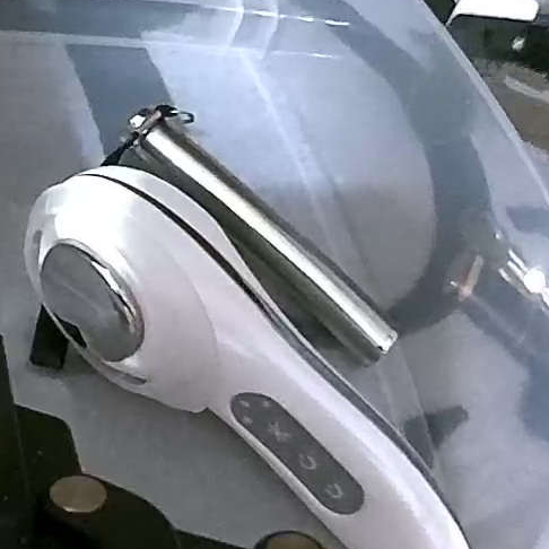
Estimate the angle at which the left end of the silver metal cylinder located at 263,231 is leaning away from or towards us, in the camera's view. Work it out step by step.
Ends: left 133,115; right 386,352
Axis, right to left (right, down, forward): (-0.73, -0.68, -0.06)
Result: 1° towards us
